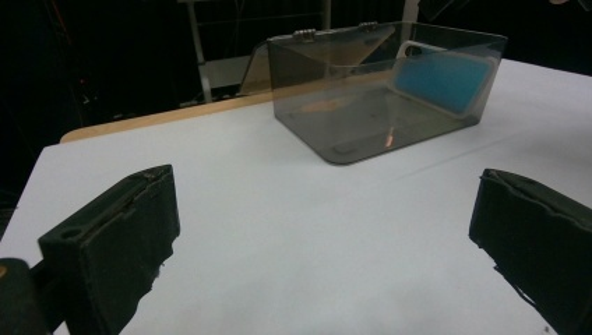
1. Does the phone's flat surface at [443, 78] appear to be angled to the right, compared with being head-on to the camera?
Yes.
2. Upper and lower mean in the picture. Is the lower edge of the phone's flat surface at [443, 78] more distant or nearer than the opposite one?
More distant.
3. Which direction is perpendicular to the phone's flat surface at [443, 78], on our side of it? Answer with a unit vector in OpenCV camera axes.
x=0.44, y=0.49, z=-0.75
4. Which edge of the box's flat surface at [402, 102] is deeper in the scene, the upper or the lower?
The lower edge.
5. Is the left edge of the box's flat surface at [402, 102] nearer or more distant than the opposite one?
Nearer.
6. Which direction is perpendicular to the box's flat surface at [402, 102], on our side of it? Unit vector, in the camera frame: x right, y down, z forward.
x=0.43, y=0.49, z=-0.76
